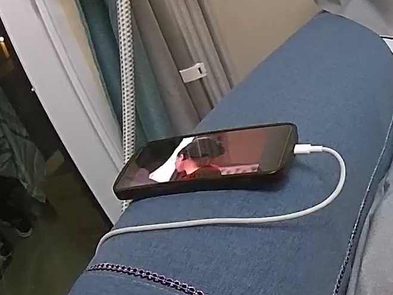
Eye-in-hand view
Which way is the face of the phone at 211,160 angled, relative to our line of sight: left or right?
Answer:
Left.
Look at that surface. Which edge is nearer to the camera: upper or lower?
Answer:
Lower.
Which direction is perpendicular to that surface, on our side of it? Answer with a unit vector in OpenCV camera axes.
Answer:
(-0.32, -0.82, -0.47)
